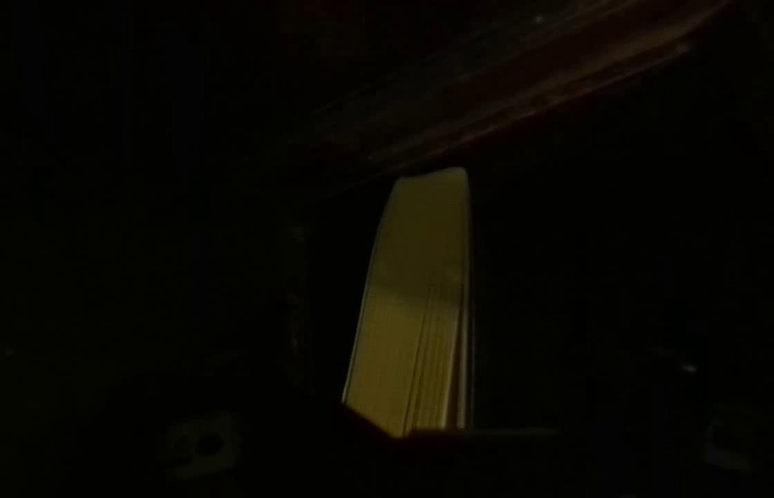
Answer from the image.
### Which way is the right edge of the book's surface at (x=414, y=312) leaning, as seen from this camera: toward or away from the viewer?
toward

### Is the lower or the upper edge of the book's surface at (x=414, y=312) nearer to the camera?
lower

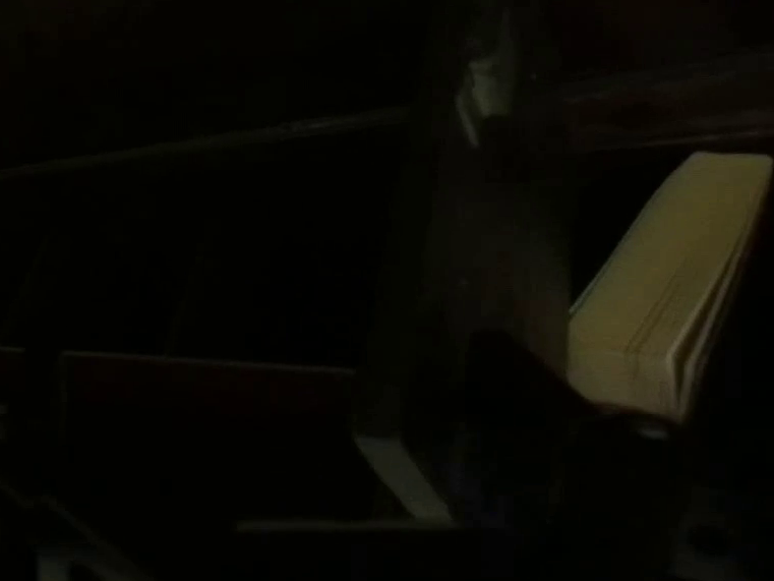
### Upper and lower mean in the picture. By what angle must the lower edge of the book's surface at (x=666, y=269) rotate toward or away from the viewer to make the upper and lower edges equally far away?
turn it 36 degrees away from the viewer

